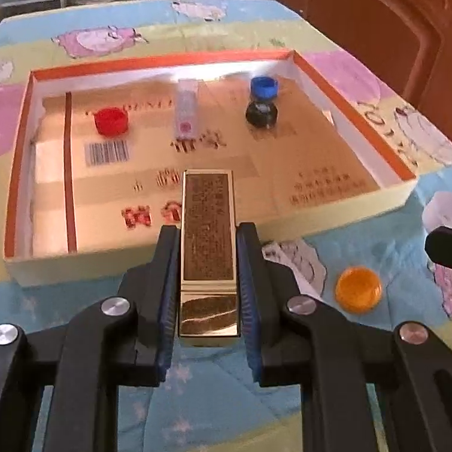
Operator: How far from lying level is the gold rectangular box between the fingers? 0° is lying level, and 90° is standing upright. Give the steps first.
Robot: Ends: lower (209, 345); upper (209, 169)
Axis, upper to lower (right, down, forward): [0.02, 0.92, -0.38]
Up: [0.12, -0.59, -0.80]
Result: 14°
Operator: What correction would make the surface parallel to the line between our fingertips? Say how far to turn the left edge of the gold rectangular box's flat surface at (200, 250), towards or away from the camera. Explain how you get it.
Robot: Normal (right, down, forward): [0.06, -0.39, -0.92]
Line between the fingertips: [1.00, 0.00, 0.06]
Result: 0°
